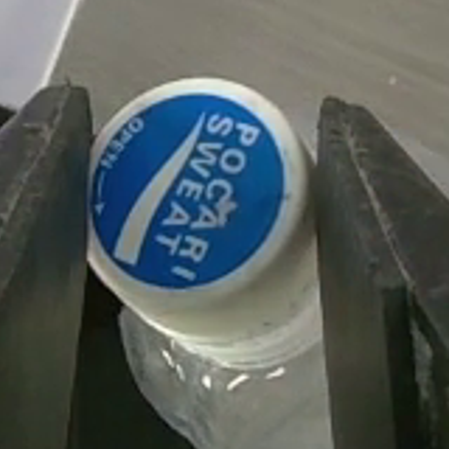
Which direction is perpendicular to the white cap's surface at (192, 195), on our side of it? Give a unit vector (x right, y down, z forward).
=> (-0.29, -0.31, -0.91)
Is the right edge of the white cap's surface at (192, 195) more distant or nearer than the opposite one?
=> nearer
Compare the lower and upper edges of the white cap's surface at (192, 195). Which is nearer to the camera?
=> the lower edge
